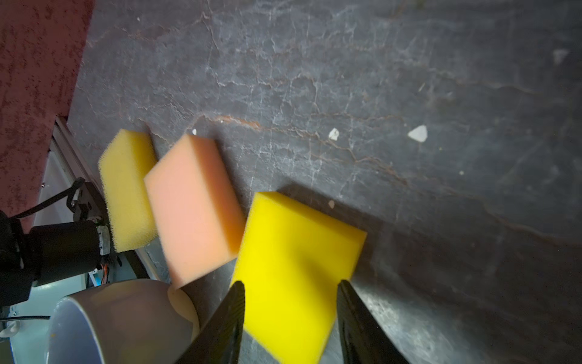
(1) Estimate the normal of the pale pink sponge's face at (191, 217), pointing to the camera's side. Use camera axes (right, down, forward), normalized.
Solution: x=-0.44, y=-0.02, z=-0.90
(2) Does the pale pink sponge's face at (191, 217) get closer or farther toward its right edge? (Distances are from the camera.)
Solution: Closer.
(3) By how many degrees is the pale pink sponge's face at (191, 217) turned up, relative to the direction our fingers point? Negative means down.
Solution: 30
